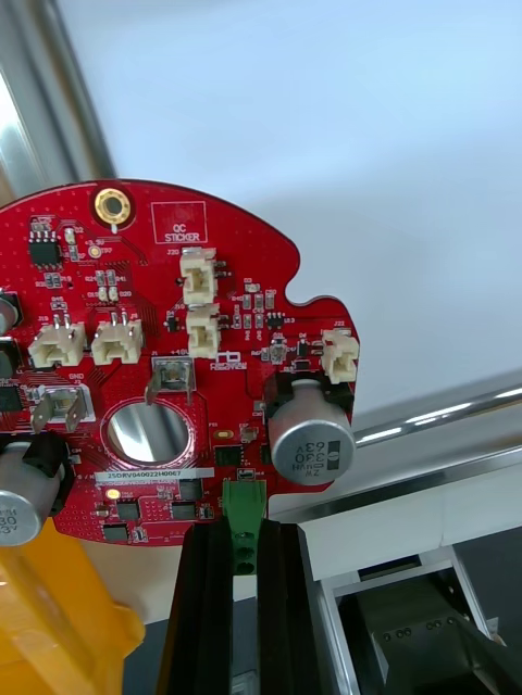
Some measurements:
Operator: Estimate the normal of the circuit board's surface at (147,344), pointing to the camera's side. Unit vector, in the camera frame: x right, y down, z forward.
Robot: x=0.10, y=0.44, z=-0.89
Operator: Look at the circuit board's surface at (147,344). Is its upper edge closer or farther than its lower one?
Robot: closer
